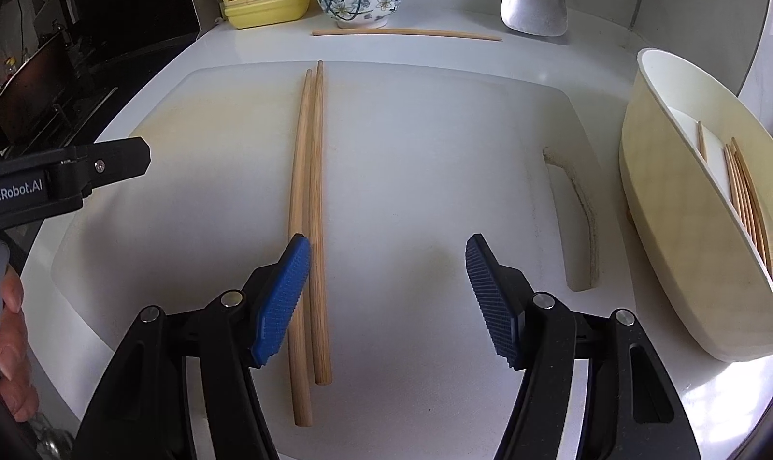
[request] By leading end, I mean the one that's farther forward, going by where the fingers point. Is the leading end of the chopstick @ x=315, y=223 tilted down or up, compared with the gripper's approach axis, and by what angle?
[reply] Up by 34°
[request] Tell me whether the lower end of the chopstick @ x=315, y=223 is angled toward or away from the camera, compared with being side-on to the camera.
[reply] Toward the camera
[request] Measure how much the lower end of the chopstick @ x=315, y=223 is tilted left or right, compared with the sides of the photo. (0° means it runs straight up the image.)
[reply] Right by 1°
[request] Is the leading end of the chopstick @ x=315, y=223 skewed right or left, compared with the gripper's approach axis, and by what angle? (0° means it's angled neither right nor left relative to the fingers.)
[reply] Left by 10°
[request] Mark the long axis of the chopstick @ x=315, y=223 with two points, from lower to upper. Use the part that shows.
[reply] x=325, y=384 and x=321, y=61
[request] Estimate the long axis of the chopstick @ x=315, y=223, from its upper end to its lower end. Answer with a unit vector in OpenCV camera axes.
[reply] [0.14, 0.85, -0.50]
